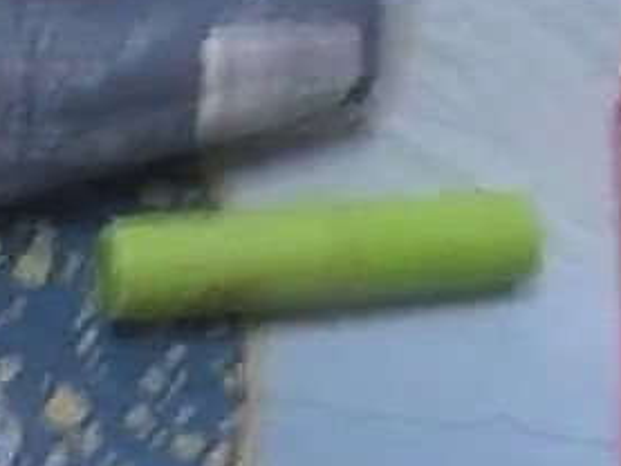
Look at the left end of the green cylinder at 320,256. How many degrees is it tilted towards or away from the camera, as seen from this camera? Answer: Towards by 21 degrees.
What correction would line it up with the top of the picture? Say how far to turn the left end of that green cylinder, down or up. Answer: Turn it up by 5 degrees.
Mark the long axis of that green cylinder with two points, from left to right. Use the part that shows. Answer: 98,273 and 540,238
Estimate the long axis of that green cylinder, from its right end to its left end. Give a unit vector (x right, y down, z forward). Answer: x=-0.94, y=0.06, z=-0.35
